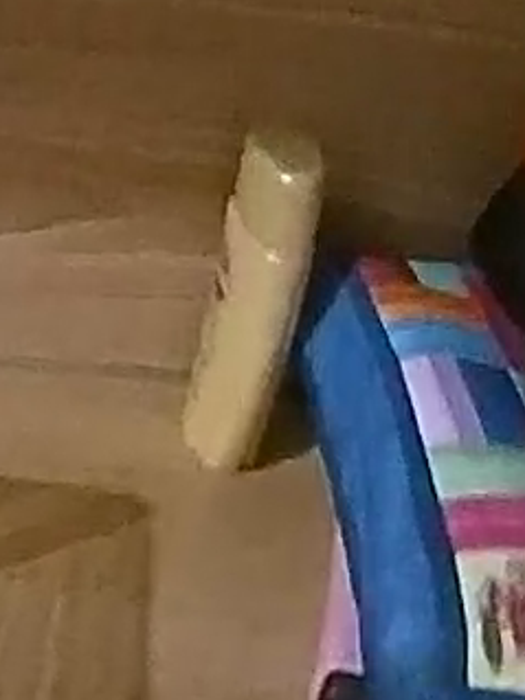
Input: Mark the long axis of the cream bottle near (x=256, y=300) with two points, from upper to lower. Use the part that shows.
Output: (x=292, y=131) and (x=210, y=467)
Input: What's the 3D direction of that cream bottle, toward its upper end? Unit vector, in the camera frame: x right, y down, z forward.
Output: [0.23, -0.82, -0.53]
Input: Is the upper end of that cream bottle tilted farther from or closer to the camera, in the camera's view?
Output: closer
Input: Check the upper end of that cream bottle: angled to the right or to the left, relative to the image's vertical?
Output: right
